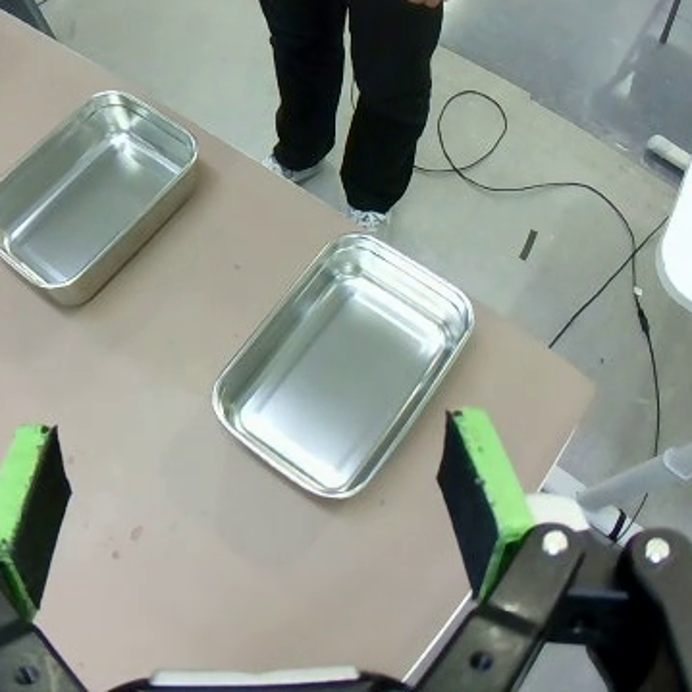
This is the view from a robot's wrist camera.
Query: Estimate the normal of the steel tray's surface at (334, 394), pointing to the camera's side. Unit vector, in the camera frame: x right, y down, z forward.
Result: x=0.10, y=-0.34, z=-0.93
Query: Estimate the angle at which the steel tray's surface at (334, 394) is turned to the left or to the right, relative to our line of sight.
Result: to the right by 5°
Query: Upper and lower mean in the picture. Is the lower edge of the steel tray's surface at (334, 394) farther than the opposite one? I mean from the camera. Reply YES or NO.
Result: NO
